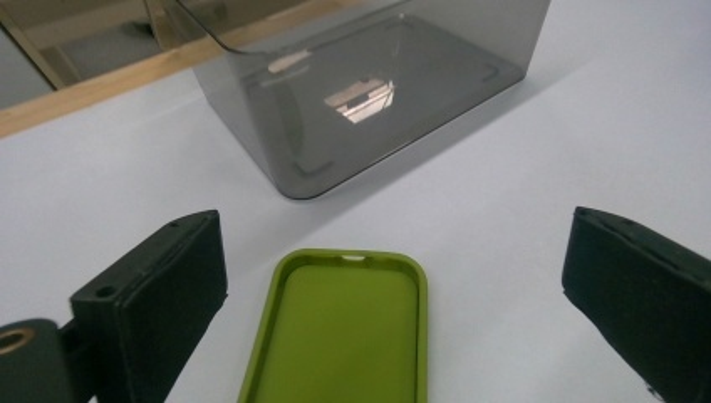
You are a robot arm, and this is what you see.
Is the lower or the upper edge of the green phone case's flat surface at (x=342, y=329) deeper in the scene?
the upper edge
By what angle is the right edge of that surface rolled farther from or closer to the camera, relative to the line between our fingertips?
4 degrees closer to the camera
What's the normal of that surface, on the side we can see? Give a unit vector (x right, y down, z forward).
(-0.07, -0.63, -0.77)
